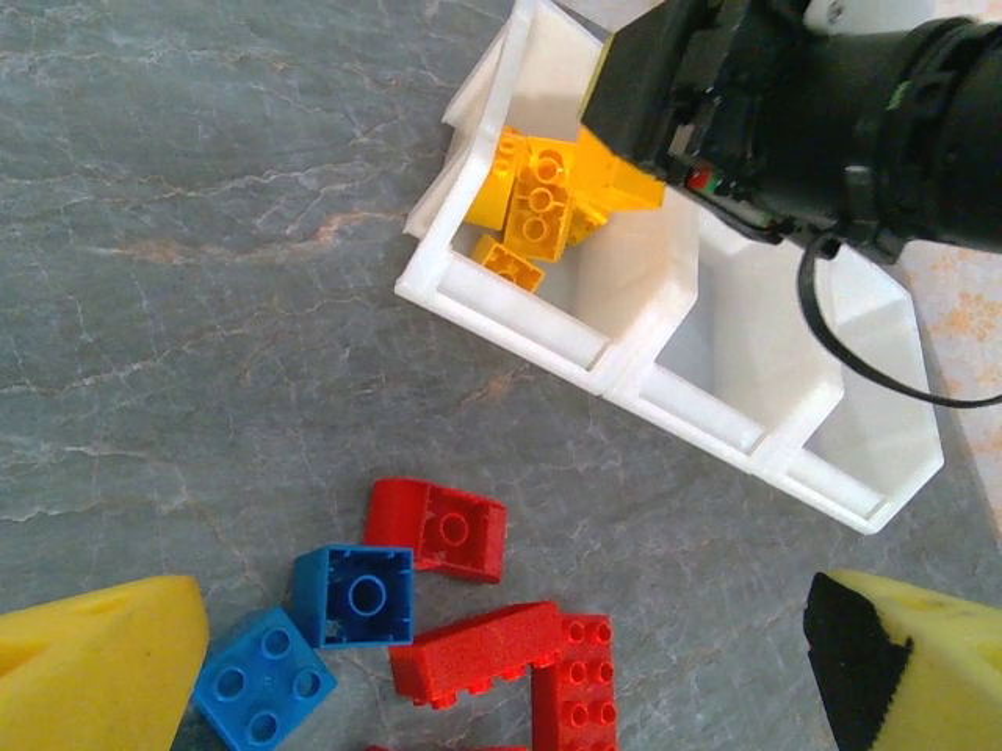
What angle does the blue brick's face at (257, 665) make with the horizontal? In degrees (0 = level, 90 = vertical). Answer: 1 degree.
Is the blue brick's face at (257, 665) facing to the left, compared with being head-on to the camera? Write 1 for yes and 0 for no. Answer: 0
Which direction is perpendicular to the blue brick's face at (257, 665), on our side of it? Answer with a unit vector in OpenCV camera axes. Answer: x=0.55, y=-0.33, z=-0.77
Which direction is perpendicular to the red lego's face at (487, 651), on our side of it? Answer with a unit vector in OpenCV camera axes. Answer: x=0.54, y=-0.36, z=-0.76
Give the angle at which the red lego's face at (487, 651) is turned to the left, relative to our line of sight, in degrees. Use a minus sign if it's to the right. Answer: -32
